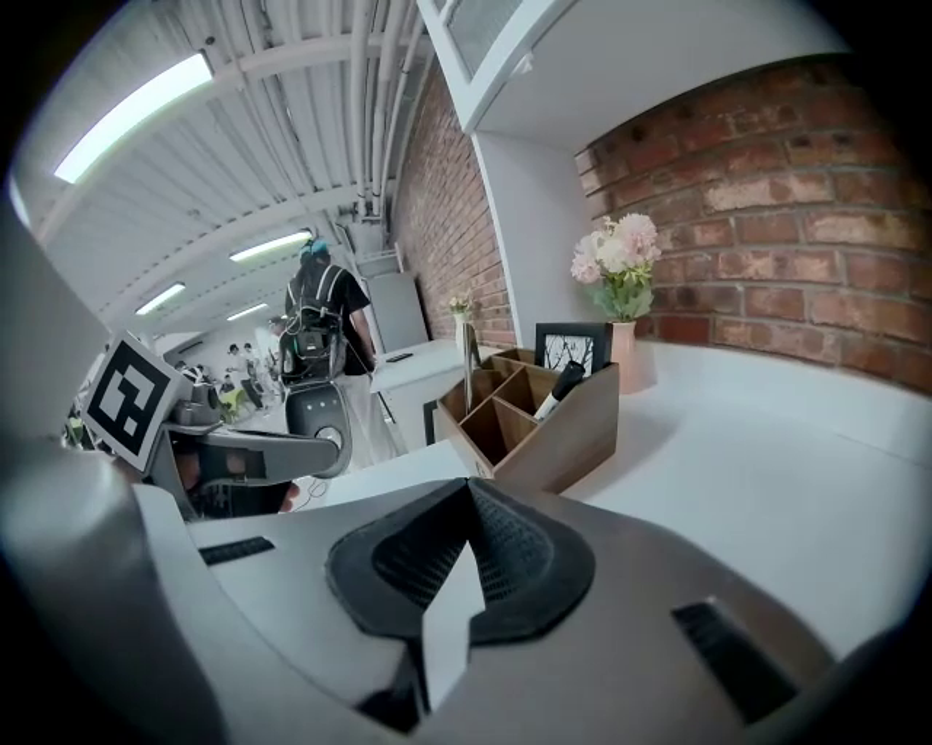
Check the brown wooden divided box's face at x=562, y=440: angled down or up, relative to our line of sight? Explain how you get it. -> Normal (right, down, forward): (0.35, 0.17, -0.92)
Result: Down
